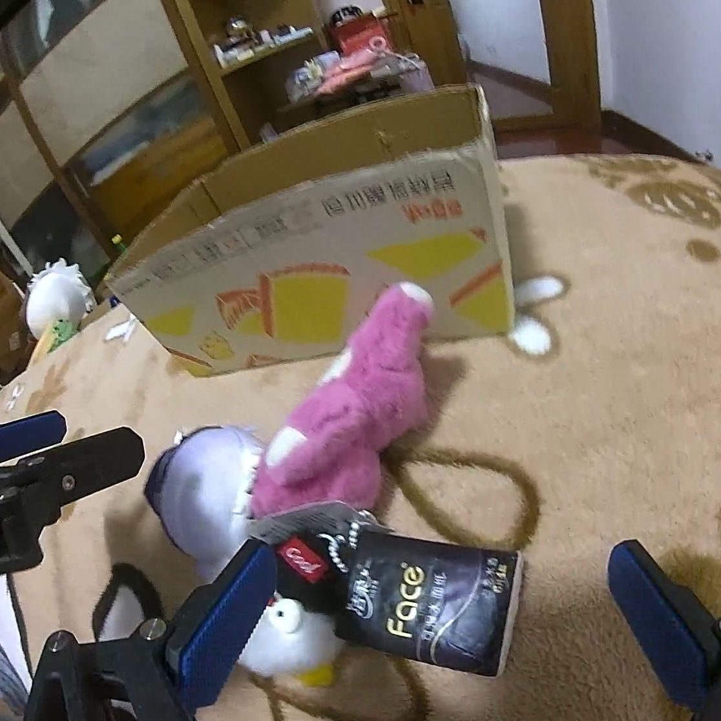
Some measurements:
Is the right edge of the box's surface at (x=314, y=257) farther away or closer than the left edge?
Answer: Closer
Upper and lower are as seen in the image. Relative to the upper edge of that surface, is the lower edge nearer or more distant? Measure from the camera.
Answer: More distant
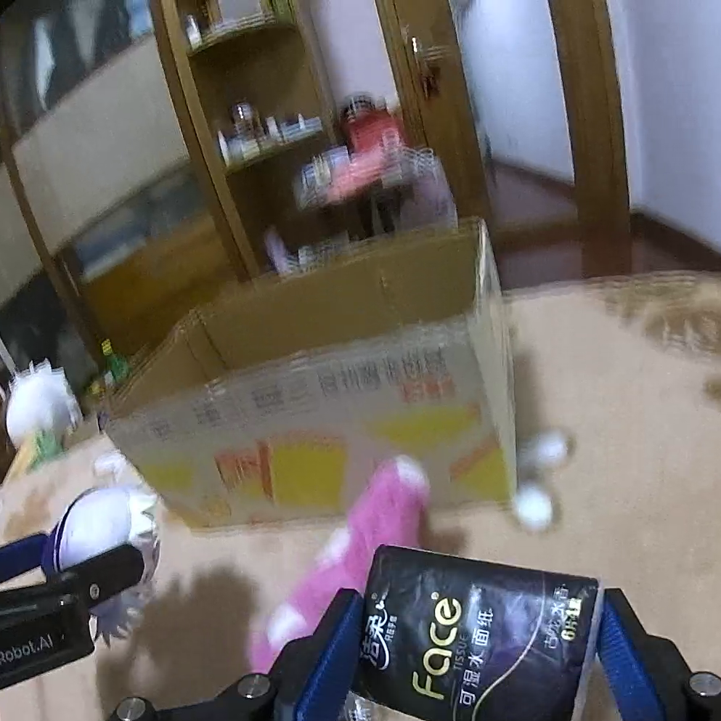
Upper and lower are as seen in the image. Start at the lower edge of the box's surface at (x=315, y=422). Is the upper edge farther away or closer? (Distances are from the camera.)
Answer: Closer
